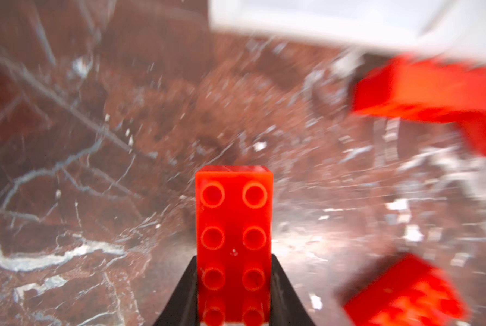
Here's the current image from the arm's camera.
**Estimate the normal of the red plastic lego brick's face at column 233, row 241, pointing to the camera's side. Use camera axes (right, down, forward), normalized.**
[0.03, 0.09, -1.00]

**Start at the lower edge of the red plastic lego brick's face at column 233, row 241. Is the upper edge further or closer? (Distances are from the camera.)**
Closer

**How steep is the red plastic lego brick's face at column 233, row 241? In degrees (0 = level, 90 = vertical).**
3 degrees

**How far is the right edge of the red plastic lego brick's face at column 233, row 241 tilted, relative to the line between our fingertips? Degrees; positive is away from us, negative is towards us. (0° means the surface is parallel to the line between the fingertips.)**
-2

